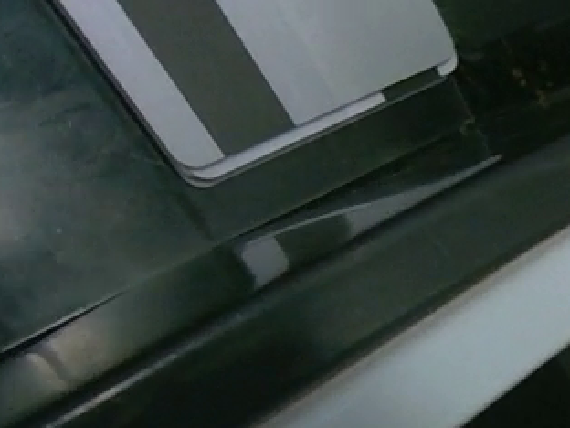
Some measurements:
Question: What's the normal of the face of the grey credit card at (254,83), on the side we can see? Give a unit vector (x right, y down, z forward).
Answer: [0.24, -0.10, -0.97]

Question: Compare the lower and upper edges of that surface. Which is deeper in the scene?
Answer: Upper

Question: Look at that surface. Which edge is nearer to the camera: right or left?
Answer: Left

